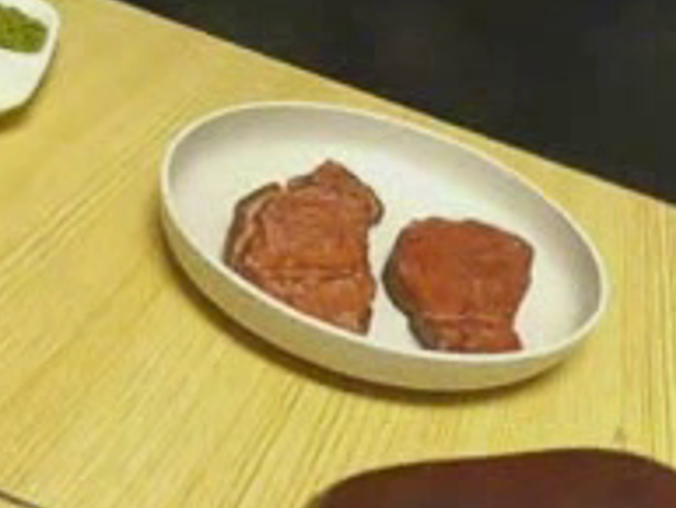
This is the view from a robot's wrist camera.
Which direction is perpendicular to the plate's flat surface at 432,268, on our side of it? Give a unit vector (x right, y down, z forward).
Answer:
(0.26, -0.79, -0.55)
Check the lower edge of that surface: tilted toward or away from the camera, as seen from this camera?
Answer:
toward
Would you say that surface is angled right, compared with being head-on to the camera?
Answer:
yes
